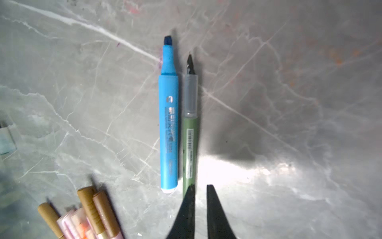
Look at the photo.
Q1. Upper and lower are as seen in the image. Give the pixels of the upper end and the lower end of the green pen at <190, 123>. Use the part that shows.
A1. <191, 53> and <188, 196>

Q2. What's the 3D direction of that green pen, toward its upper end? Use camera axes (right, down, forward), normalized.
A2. [0.02, -0.97, -0.24]

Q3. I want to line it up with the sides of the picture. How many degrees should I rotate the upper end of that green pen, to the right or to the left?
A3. turn it 1° to the left

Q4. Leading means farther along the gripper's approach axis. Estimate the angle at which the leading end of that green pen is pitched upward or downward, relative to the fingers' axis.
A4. 75° upward

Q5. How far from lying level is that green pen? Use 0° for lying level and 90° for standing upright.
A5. 2°

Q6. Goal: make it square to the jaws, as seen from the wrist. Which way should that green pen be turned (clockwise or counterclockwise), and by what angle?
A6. turn it 2° counterclockwise

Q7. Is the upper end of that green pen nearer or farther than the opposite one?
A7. nearer

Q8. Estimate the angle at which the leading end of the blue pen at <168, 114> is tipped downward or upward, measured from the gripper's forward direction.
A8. 75° upward

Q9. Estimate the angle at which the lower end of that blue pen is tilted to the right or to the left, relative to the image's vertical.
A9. 1° to the right

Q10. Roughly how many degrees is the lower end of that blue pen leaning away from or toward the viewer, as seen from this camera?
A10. 14° away from the viewer

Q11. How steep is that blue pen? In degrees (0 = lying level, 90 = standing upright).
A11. 3°

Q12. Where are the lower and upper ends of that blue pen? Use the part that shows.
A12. <170, 193> and <168, 35>

